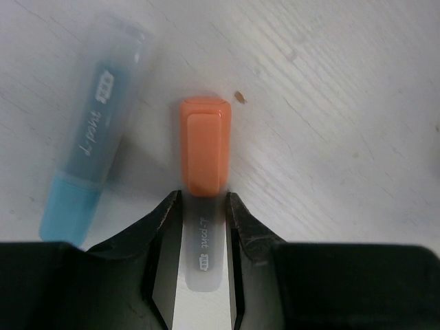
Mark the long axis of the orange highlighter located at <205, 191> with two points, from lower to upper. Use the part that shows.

<204, 291> and <206, 97>

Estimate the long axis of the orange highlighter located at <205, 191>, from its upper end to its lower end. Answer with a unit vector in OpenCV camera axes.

(-0.04, 0.89, 0.46)

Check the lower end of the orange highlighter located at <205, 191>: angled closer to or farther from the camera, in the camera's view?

farther from the camera

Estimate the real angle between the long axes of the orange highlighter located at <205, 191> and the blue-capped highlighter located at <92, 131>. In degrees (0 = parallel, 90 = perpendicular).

24°

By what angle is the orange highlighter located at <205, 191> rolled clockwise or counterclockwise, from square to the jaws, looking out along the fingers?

clockwise by 2°

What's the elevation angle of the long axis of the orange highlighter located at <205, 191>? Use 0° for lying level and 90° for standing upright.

2°

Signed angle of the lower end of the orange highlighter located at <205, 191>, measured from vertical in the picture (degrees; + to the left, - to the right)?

1

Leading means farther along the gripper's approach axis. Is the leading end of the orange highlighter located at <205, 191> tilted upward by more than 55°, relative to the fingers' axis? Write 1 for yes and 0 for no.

1

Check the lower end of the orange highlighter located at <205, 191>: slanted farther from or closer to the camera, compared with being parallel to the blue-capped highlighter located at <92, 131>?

farther from the camera

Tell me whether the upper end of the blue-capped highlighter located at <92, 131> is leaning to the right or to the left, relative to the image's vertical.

to the right

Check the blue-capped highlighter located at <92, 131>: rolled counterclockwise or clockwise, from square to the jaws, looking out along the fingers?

clockwise

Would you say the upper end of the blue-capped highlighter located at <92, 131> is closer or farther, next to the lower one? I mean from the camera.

closer

